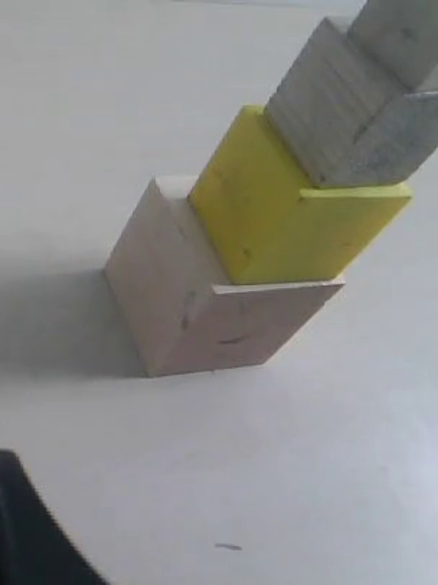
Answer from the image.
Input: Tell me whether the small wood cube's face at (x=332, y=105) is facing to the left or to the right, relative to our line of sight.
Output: left
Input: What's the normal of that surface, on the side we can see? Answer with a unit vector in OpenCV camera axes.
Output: x=-0.75, y=0.07, z=-0.66
